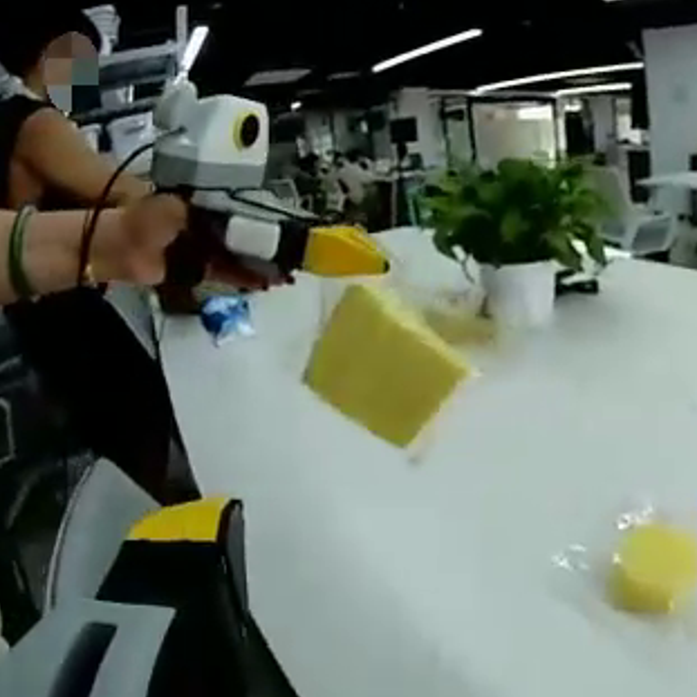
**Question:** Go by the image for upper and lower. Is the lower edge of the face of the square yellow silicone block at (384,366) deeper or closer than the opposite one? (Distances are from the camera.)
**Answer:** Deeper.

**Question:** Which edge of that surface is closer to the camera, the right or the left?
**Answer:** Right.

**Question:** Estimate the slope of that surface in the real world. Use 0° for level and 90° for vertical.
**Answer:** 74°.

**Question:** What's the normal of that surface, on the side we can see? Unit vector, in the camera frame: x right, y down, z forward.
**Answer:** [-0.36, 0.16, -0.92]

